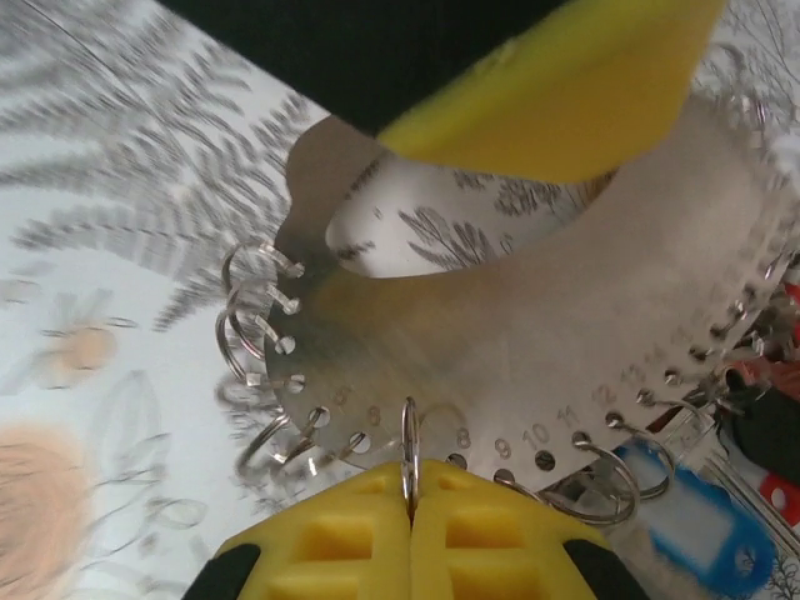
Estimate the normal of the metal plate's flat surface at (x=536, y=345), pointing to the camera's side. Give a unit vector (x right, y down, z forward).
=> (0.05, -0.40, -0.91)
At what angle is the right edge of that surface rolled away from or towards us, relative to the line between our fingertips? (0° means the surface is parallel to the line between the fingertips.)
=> Away by 3°
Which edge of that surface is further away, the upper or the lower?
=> Upper
